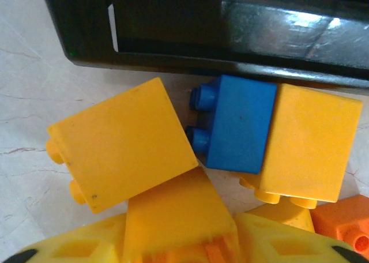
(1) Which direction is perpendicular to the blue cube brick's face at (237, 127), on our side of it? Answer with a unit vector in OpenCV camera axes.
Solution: (0.10, 0.11, -0.99)
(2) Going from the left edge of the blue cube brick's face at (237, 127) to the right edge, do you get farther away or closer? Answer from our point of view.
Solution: Farther away
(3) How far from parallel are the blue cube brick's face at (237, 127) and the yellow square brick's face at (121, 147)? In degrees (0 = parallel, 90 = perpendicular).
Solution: 2°
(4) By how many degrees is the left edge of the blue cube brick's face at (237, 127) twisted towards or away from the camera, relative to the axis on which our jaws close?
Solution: 5° towards the camera
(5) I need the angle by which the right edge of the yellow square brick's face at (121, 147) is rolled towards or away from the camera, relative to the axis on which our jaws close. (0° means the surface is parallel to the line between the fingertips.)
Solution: 5° away from the camera
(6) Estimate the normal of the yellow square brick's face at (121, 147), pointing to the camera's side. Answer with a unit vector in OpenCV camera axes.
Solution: (0.10, 0.06, -0.99)
